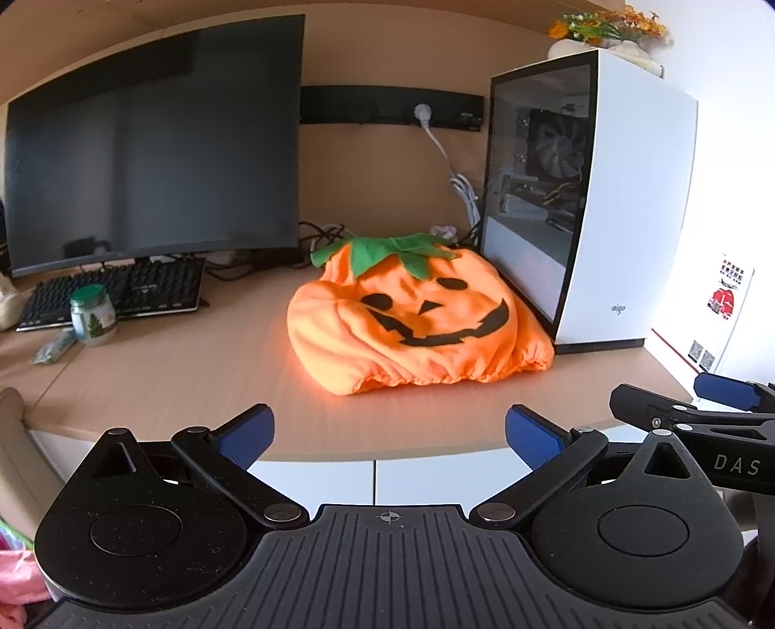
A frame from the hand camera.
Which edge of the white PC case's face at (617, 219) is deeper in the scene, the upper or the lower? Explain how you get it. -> Normal (right, down, forward): [0.10, 0.49, -0.87]
Result: lower
